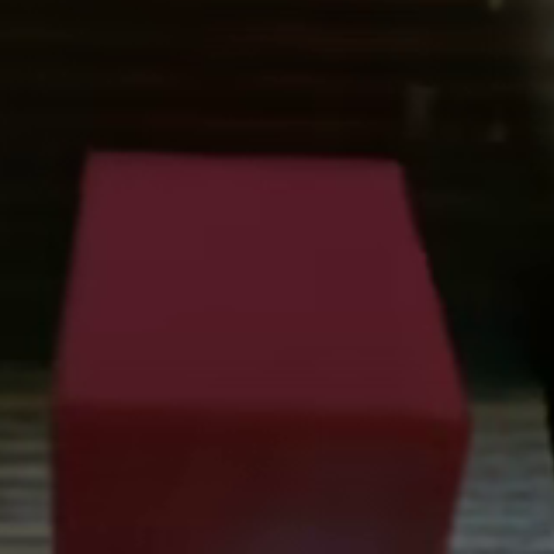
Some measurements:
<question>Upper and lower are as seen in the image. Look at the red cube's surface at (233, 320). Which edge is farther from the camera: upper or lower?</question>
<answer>upper</answer>
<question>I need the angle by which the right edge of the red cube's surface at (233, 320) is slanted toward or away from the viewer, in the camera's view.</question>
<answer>away by 4 deg</answer>
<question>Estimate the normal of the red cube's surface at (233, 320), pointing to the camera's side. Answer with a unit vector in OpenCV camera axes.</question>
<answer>(0.07, -0.75, -0.66)</answer>
